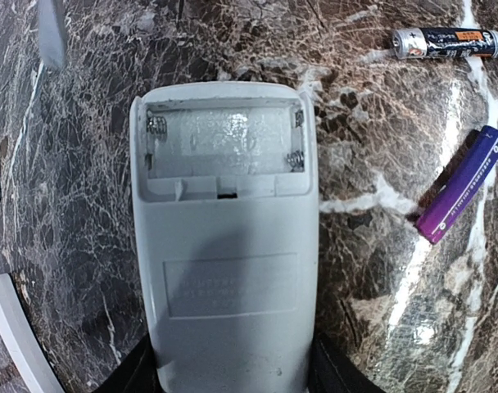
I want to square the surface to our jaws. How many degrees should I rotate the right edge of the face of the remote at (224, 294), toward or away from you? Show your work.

Normal (right, down, forward): (0.12, 0.05, -0.99)
Line between the fingertips: (1.00, -0.02, 0.06)
Result: turn it 4 deg toward me

